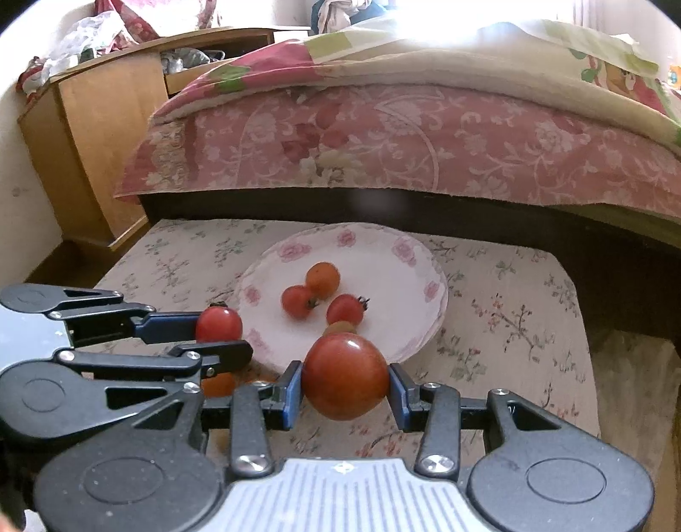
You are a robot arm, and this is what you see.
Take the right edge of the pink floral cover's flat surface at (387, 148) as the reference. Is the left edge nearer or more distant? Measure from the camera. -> more distant
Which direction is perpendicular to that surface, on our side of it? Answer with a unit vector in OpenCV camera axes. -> x=-0.34, y=0.31, z=-0.89
